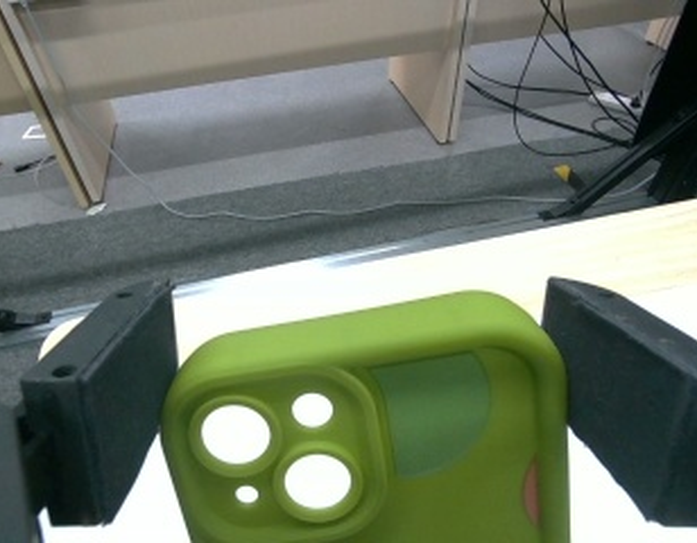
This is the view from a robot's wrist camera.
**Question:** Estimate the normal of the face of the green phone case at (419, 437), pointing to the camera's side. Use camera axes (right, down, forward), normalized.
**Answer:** (0.05, 0.18, -0.98)

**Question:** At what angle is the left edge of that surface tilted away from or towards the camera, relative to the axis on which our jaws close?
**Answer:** away by 1 degree

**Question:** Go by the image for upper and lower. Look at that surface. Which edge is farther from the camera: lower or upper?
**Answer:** lower

